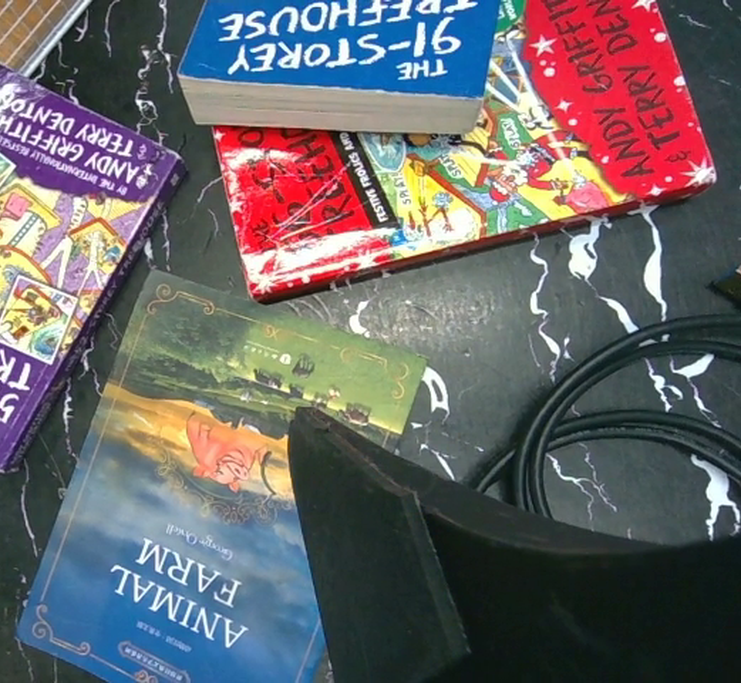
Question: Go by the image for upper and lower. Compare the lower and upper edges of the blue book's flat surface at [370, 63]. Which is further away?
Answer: the upper edge

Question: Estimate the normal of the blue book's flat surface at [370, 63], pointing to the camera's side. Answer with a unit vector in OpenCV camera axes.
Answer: (0.05, -0.30, -0.95)

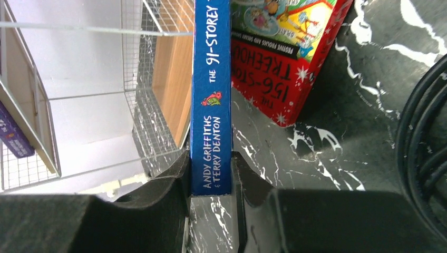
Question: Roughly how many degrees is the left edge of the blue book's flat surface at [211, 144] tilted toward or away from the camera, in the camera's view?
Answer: 2 degrees toward the camera

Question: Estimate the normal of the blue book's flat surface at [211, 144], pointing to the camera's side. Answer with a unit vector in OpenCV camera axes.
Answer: (0.08, -0.04, -1.00)

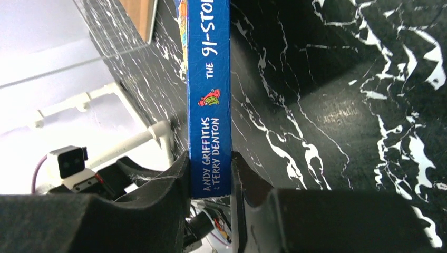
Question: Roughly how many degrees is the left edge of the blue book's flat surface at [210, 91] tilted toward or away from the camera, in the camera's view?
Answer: 2 degrees toward the camera

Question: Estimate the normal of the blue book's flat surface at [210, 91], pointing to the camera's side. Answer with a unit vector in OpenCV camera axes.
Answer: (0.09, 0.12, -0.99)

